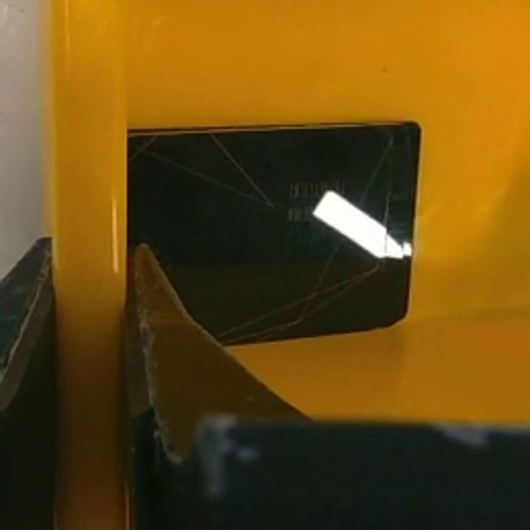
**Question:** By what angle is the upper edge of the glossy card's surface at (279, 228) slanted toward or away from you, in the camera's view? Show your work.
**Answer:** Normal (right, down, forward): [0.46, 0.24, -0.86]
Result: 13° toward

